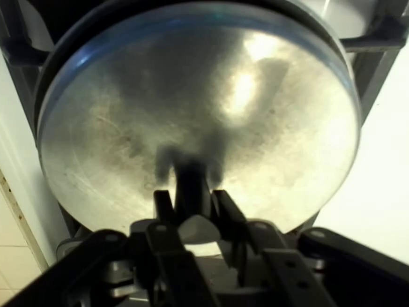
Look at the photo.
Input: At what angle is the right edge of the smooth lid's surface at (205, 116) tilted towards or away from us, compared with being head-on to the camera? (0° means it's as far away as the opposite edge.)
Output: 5 degrees away
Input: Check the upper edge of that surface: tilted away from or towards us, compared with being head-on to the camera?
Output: towards
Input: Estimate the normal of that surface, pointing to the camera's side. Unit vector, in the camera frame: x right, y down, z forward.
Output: (0.06, 0.65, -0.76)
